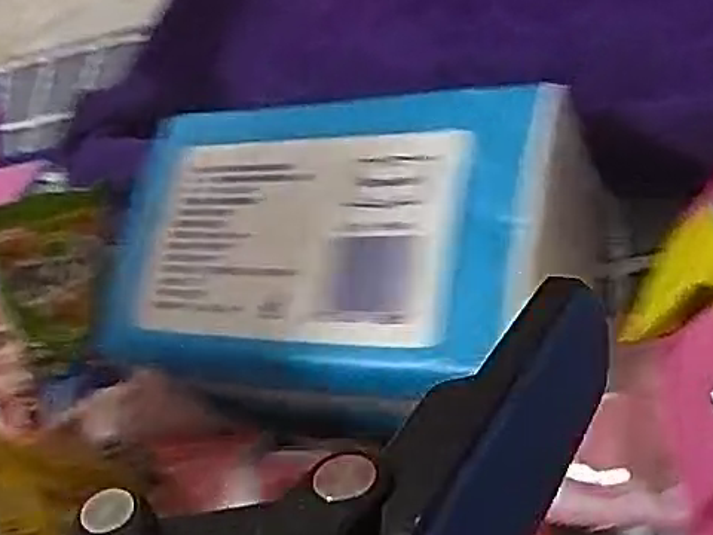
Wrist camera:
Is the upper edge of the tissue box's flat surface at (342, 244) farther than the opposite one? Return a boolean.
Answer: true
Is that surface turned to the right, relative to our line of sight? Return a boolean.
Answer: false
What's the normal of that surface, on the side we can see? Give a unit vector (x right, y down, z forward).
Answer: [-0.51, -0.43, -0.74]
